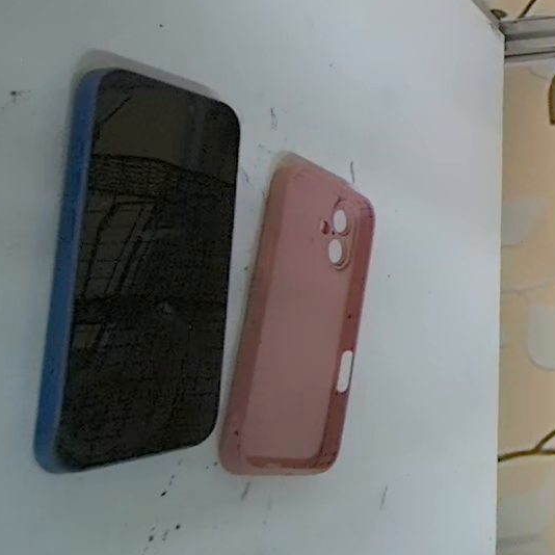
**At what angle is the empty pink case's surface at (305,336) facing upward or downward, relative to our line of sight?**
Up by 3 degrees

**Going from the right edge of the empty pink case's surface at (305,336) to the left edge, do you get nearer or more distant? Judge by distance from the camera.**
Nearer

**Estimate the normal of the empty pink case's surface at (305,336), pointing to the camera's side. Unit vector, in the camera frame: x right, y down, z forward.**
(0.81, -0.05, -0.58)

